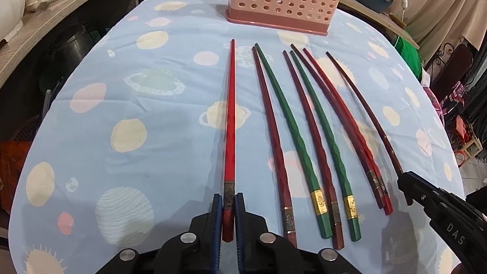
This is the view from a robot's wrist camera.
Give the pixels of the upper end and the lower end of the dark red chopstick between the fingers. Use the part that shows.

(232, 39) and (227, 242)

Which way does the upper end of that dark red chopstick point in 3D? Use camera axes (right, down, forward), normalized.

[-0.02, -0.80, 0.60]

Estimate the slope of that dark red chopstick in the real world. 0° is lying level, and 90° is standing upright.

5°

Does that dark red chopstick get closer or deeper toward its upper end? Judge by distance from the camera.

deeper

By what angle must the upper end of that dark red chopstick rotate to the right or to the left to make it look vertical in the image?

turn it 1° left

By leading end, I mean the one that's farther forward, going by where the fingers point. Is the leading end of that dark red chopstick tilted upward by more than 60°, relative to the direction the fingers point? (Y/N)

N

